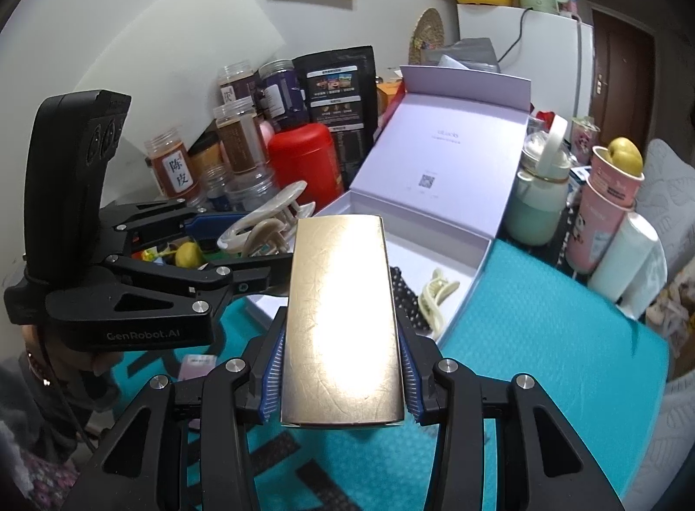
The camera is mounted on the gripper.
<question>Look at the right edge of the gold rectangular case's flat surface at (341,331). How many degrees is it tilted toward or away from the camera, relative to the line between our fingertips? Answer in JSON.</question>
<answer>{"direction": "toward", "degrees": 5}</answer>
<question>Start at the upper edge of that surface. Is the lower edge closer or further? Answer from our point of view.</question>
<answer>closer</answer>
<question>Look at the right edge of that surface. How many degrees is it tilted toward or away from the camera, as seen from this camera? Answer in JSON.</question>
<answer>{"direction": "toward", "degrees": 5}</answer>
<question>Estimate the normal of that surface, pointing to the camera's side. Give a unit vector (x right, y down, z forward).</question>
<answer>(-0.06, -0.59, -0.80)</answer>
